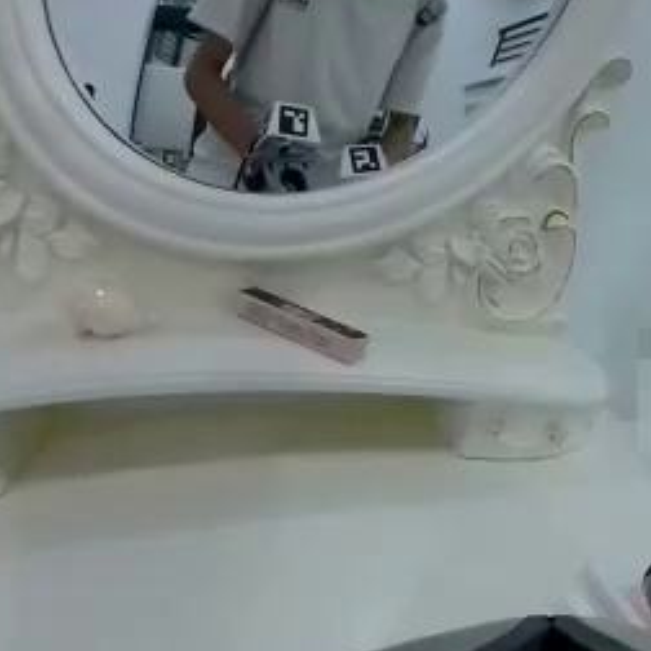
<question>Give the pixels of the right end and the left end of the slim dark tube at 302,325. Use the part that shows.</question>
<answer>365,353 and 237,296</answer>
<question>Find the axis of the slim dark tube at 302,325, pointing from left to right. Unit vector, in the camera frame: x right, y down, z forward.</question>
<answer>[0.75, 0.32, -0.58]</answer>
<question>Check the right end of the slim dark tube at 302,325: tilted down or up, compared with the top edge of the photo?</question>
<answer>Down.</answer>
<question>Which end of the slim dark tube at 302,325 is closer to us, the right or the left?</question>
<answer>The right end.</answer>
